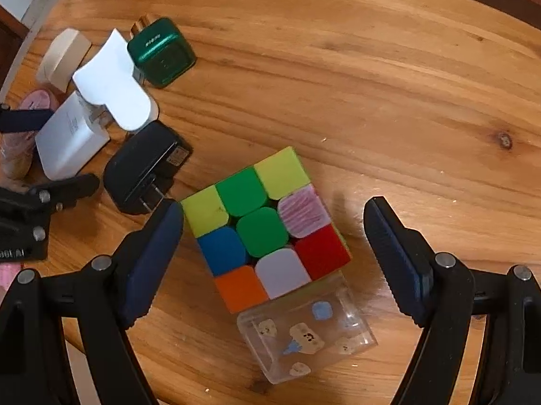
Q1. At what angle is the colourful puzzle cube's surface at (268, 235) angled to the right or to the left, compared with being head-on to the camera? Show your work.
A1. Normal (right, down, forward): (-0.14, -0.07, -0.99)
Result: 9 degrees to the left

